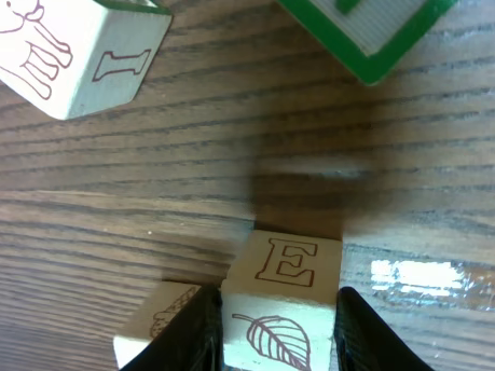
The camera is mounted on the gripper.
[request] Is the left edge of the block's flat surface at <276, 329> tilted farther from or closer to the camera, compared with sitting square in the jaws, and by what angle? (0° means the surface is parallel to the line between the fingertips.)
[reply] farther from the camera by 9°
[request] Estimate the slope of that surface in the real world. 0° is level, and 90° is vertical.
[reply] 3°
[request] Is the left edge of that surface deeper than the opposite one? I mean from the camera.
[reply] yep
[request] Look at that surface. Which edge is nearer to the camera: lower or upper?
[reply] the upper edge
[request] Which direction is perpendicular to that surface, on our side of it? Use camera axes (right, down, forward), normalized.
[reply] x=-0.27, y=0.35, z=-0.89
